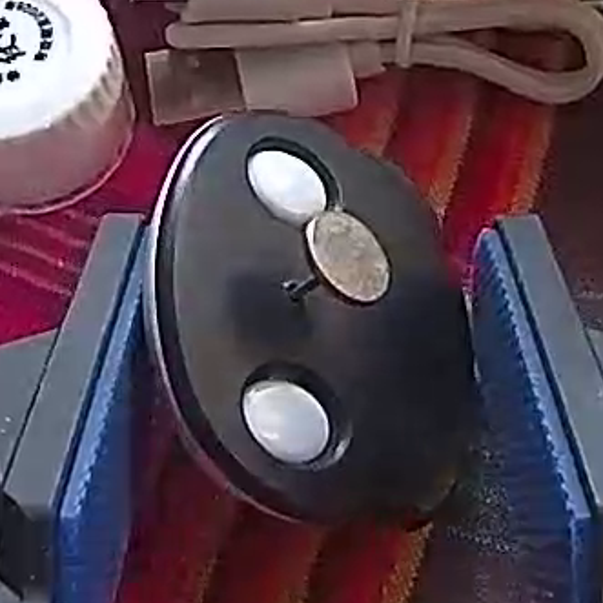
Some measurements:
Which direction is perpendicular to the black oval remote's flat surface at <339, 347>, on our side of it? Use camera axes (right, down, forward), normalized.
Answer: (0.45, -0.32, -0.83)
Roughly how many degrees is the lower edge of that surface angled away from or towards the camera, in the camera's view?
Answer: 19 degrees towards
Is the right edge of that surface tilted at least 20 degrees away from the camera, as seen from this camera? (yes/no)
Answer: Yes
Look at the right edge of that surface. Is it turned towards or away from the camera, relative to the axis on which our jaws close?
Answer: Away
